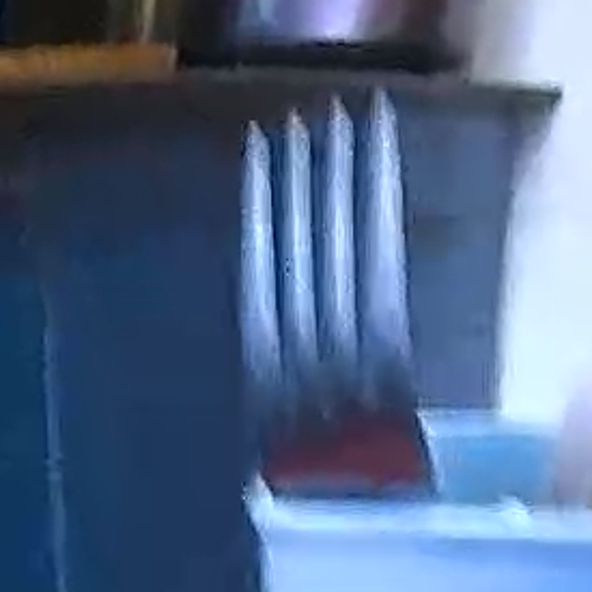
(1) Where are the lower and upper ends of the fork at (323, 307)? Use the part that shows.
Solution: (344, 508) and (309, 107)
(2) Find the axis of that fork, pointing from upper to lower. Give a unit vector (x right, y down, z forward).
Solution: x=0.13, y=0.99, z=-0.03
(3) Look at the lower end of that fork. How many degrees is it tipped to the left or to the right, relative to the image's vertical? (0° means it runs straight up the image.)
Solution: 5° right.
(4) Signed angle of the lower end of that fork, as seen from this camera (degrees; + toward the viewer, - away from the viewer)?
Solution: 1
